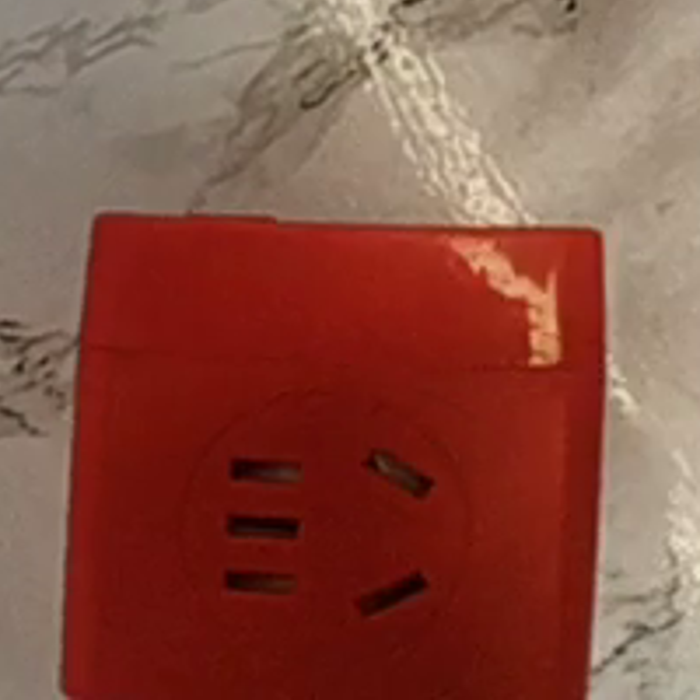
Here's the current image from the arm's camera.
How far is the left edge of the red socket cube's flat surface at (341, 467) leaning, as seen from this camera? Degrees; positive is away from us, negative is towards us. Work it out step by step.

Normal (right, down, forward): [-0.07, 0.02, -1.00]
Result: 5

